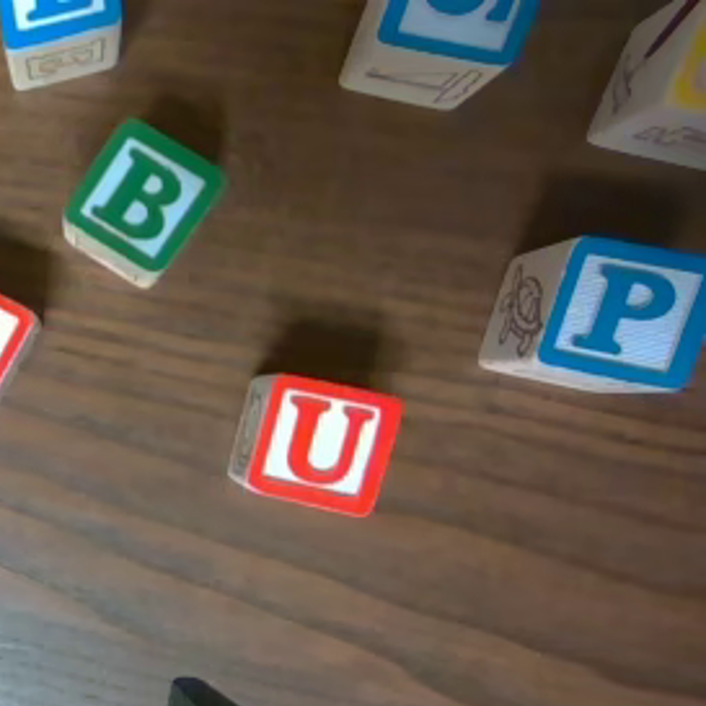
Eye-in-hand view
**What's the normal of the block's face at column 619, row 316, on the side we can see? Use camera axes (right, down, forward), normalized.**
x=0.28, y=-0.05, z=-0.96

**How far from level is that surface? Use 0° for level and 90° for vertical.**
1 deg

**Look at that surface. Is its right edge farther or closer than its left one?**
farther

